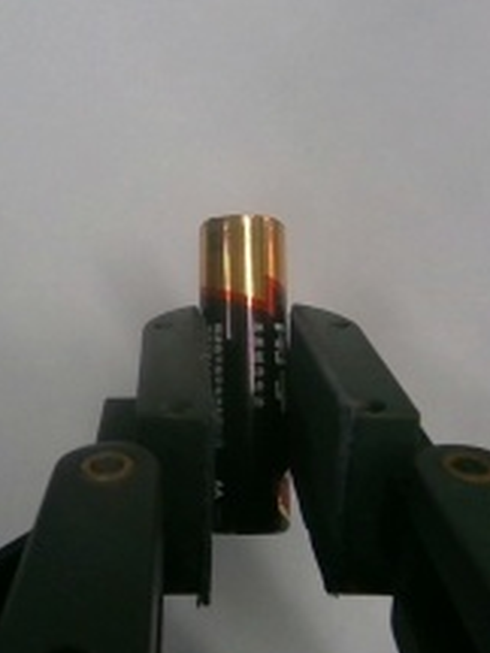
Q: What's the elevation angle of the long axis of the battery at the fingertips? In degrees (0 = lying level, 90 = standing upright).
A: 8 degrees
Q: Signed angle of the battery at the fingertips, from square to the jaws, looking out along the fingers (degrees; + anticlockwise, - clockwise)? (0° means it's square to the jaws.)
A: 2
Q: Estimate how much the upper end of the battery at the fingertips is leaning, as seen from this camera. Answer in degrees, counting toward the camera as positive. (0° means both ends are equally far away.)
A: -6
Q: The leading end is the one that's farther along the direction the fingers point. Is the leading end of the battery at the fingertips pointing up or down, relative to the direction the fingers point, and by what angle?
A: up by 63 degrees
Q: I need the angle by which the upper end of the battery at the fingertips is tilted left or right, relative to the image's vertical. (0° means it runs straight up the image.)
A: left by 3 degrees
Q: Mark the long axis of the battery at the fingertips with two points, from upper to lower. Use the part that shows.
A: (x=240, y=217) and (x=255, y=533)
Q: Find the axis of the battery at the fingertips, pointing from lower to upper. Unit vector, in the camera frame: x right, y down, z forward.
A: x=-0.05, y=-0.99, z=0.17
